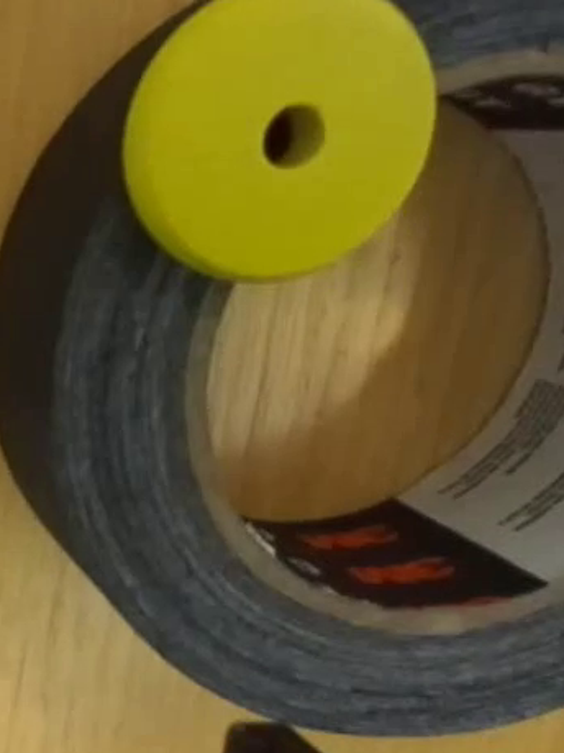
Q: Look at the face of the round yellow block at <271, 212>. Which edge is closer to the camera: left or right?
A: the left edge
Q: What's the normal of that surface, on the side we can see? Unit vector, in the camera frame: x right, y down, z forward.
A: x=0.40, y=0.19, z=-0.89
